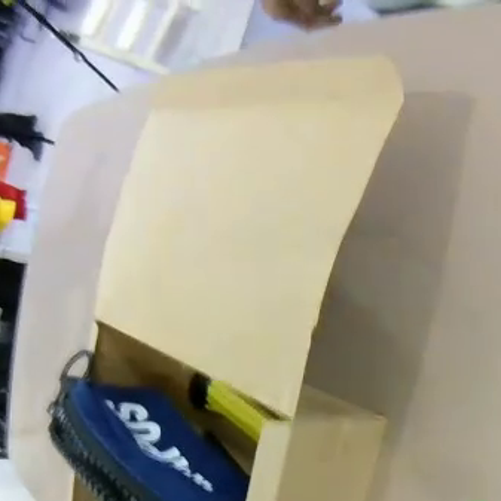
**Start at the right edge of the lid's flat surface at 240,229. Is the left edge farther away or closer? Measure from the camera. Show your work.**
Normal (right, down, forward): (-0.71, -0.28, -0.65)
Result: Farther away

